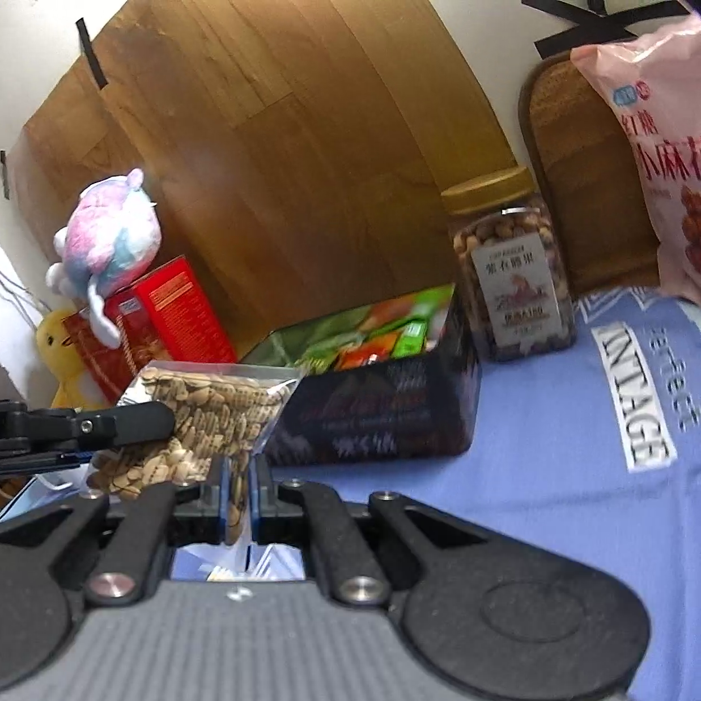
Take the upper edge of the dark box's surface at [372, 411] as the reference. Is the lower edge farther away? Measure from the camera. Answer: yes
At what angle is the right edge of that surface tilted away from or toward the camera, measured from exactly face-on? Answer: toward by 19°
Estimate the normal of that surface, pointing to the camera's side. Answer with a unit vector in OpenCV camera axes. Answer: [-0.30, 0.48, -0.83]
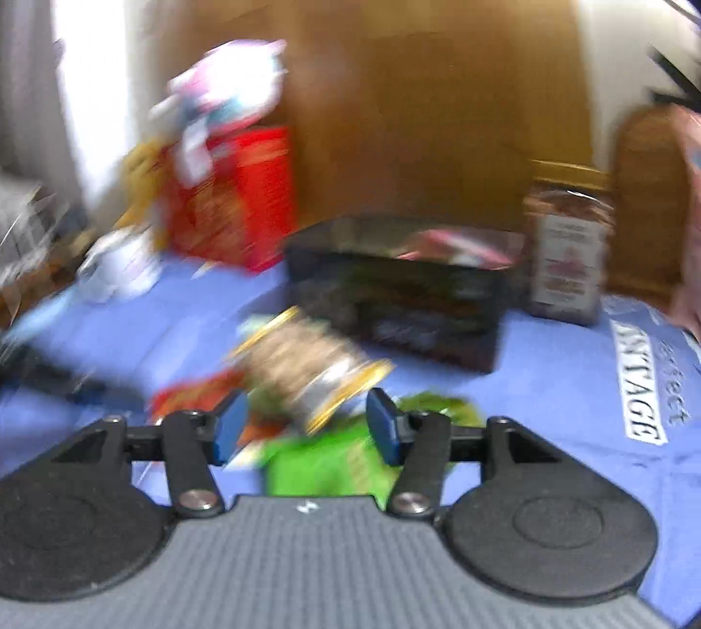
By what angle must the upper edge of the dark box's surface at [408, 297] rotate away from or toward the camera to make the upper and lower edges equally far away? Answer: turn it away from the camera by 24°
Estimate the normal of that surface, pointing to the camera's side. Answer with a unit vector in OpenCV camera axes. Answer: [-0.49, 0.41, -0.76]
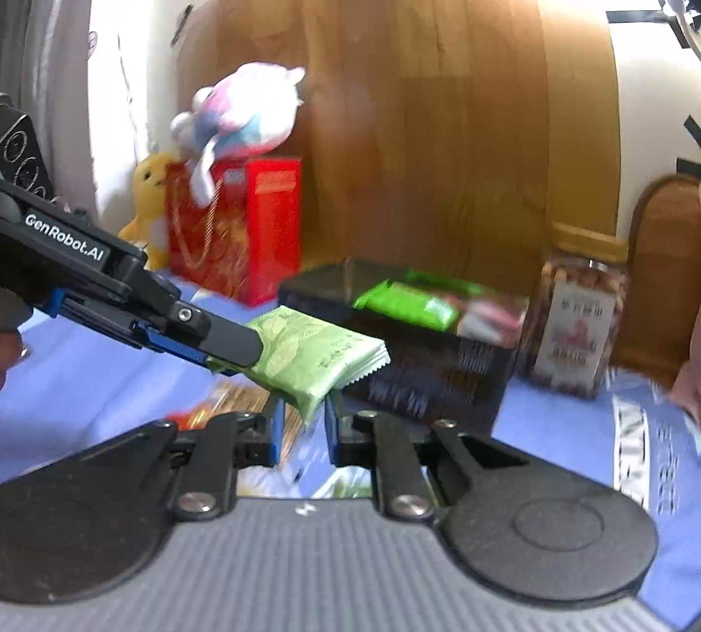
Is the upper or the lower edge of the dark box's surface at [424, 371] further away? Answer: lower
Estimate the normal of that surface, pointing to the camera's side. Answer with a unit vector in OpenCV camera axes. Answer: [-0.52, 0.29, -0.80]
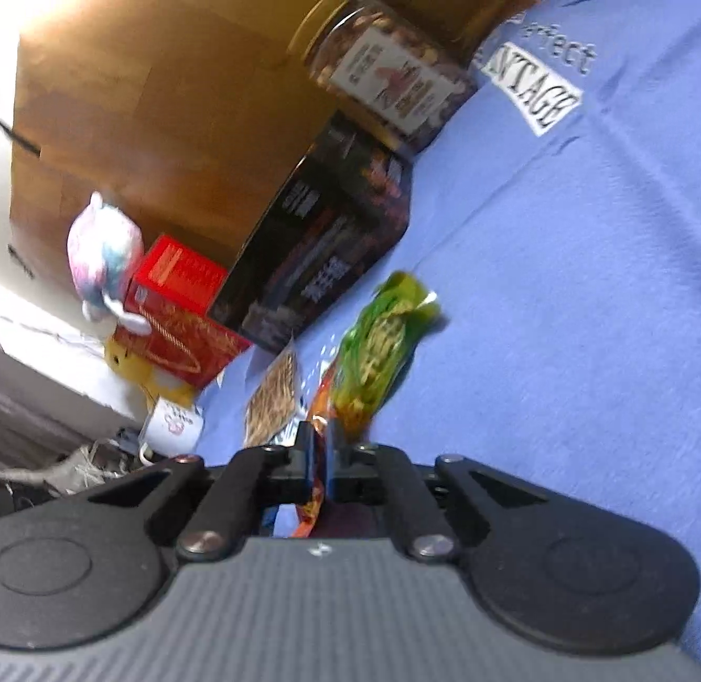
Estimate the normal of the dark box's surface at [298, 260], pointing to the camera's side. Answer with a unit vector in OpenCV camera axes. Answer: [-0.15, 0.76, -0.64]
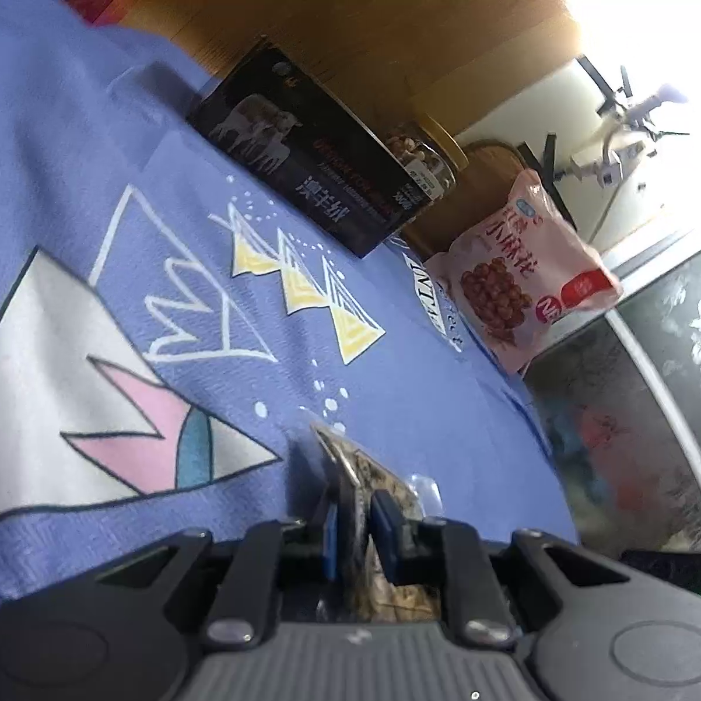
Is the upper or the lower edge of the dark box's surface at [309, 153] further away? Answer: lower
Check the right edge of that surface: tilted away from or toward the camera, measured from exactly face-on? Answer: away
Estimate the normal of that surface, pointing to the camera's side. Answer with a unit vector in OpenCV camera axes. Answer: [0.25, 0.70, -0.67]
